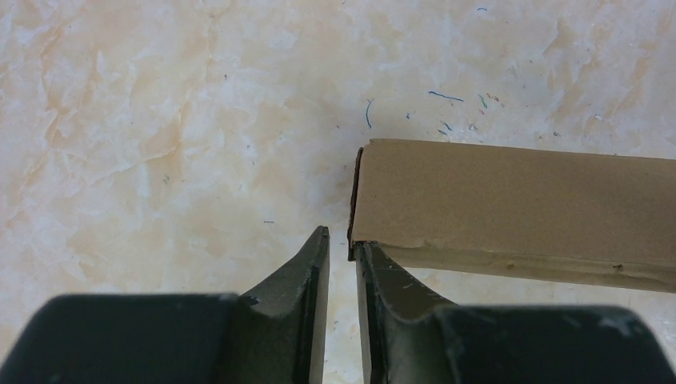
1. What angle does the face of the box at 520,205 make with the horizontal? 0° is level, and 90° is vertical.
28°
